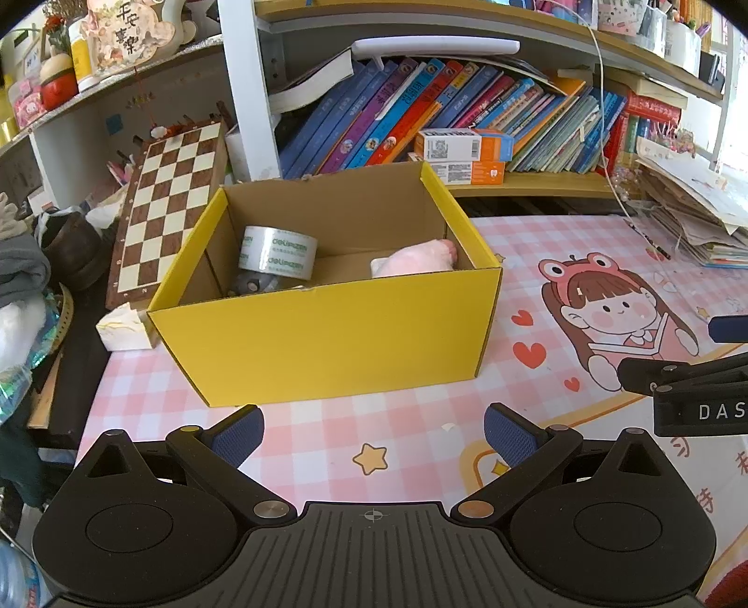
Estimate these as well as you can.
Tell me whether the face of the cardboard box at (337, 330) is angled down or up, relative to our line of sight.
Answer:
down
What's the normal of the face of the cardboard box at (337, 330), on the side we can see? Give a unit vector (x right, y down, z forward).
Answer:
x=0.11, y=0.65, z=-0.75
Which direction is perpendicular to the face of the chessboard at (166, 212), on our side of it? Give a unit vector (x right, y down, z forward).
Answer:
x=0.01, y=-0.33, z=-0.94
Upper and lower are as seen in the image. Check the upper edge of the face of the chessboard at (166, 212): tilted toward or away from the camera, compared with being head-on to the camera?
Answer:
away
